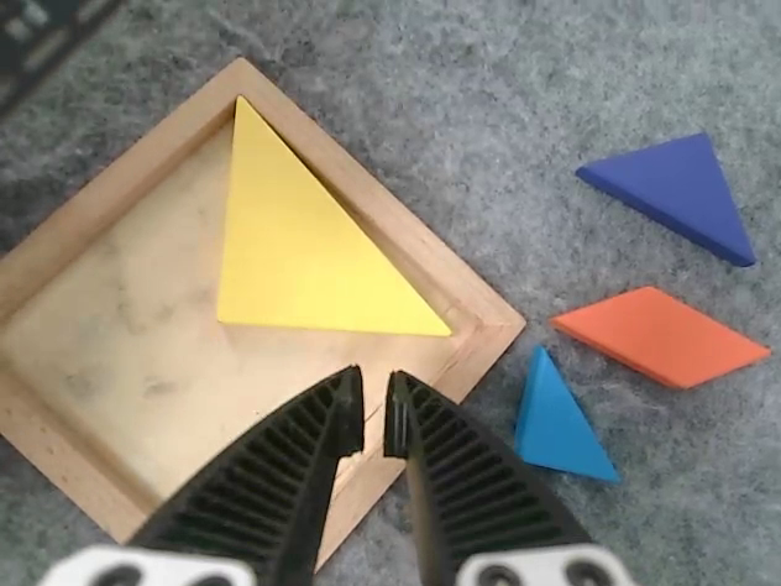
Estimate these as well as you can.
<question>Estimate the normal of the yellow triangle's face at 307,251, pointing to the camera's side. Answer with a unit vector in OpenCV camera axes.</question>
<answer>(0.10, -0.15, -0.98)</answer>
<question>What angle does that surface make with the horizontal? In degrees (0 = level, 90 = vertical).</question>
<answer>2°.</answer>
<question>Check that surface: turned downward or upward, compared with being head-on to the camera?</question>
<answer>Up.</answer>
